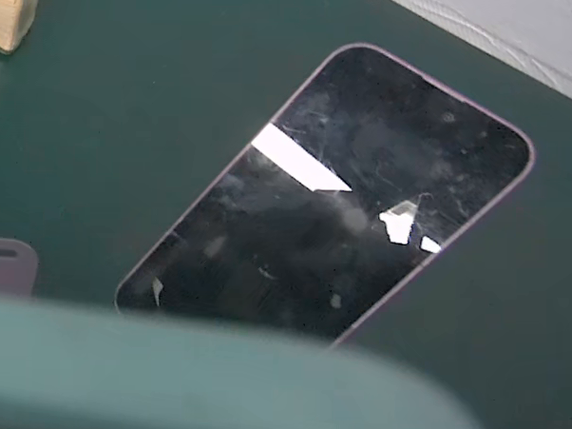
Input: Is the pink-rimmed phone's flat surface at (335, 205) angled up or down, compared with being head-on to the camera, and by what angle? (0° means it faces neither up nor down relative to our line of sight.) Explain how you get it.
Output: Normal (right, down, forward): (-0.04, 0.02, -1.00)
Result: 0°
